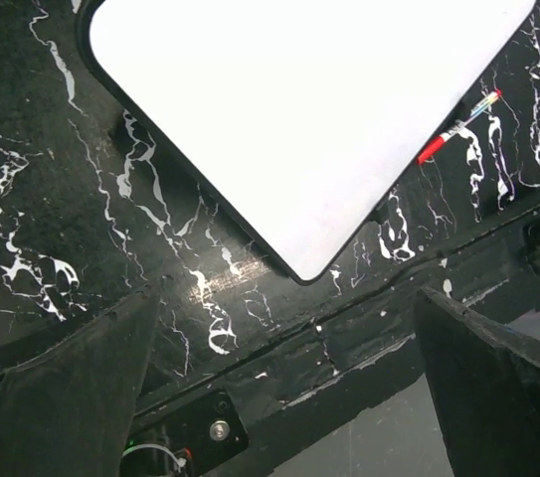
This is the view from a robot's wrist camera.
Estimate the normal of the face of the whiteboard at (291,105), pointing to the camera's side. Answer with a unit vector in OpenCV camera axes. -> [0.63, 0.44, -0.64]
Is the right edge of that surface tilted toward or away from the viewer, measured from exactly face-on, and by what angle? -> away by 43 deg
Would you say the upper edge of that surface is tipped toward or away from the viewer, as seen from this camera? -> toward
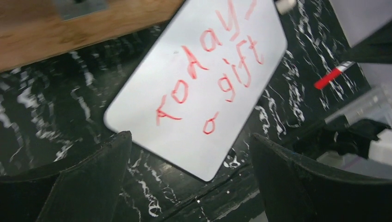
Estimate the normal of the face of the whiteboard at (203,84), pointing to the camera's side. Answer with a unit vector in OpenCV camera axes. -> [0.65, 0.23, -0.73]
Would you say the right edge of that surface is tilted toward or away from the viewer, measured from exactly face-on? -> away
